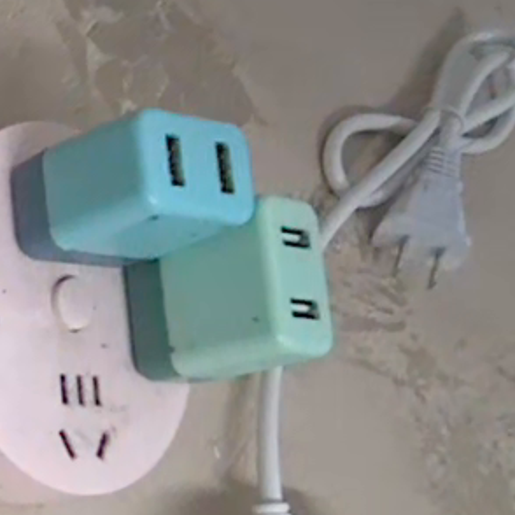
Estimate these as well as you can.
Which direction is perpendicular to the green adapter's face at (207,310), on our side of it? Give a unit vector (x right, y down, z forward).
(-0.52, -0.01, -0.85)
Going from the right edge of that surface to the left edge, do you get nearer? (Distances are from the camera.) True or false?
false
